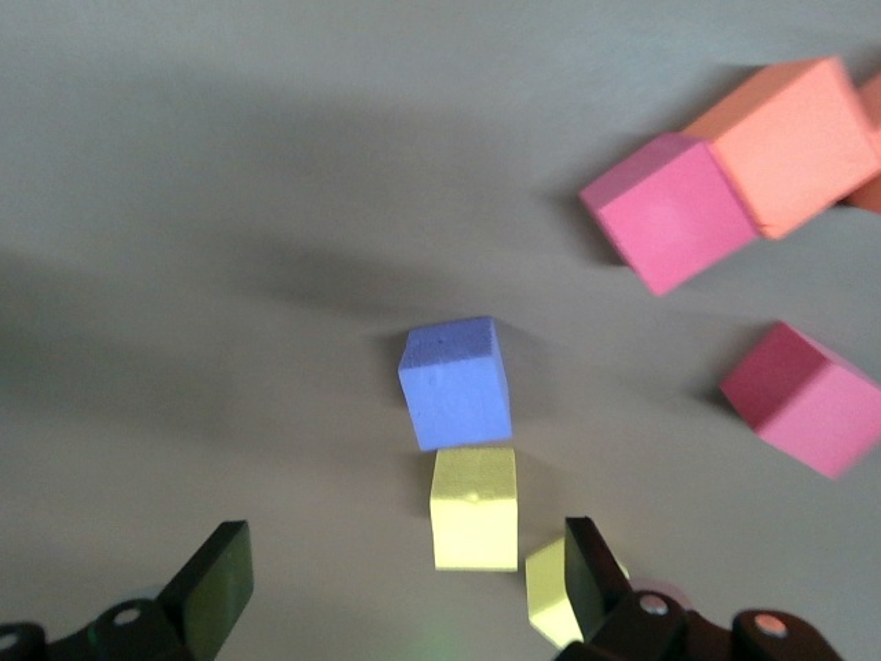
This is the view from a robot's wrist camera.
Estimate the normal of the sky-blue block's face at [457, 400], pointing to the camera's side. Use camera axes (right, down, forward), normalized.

[-0.10, 0.37, -0.92]

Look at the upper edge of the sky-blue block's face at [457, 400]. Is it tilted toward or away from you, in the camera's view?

Toward

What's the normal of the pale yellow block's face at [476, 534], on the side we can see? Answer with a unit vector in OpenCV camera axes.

[-0.11, 0.35, -0.93]

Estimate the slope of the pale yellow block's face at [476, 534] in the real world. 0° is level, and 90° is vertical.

3°

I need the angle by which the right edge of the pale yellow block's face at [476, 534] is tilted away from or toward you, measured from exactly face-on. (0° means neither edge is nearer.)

Toward by 4°

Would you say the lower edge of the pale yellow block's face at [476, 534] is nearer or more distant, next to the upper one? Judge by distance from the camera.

More distant

